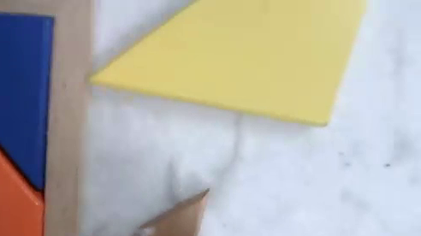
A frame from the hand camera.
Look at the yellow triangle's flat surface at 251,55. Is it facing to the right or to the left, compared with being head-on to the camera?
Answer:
right
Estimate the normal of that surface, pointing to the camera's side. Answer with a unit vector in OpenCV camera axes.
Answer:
(0.08, 0.03, -1.00)
